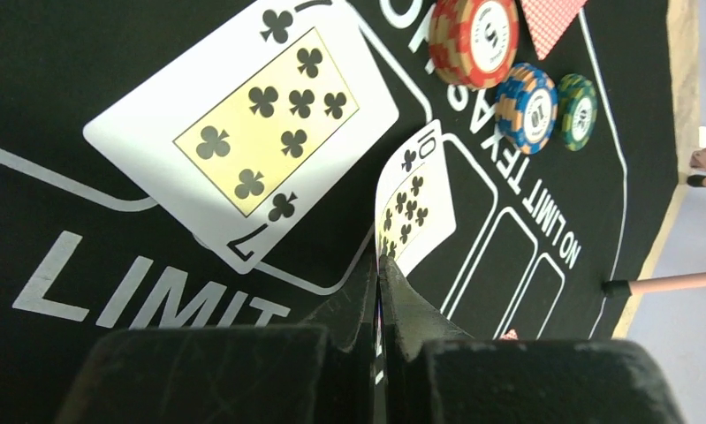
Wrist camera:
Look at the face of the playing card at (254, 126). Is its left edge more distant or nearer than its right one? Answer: Nearer.
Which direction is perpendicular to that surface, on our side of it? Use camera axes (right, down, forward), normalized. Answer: (0.60, 0.25, -0.76)
